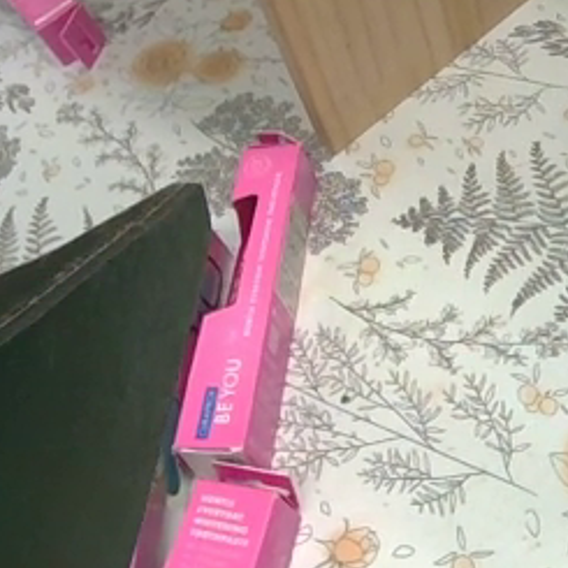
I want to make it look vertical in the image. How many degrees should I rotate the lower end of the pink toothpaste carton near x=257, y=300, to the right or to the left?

turn it right by 11°

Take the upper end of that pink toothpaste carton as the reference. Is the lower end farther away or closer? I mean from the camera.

closer

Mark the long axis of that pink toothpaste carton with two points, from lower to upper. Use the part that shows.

x=222, y=478 and x=290, y=137

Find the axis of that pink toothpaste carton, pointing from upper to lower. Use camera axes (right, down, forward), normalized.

[-0.15, 0.89, -0.42]

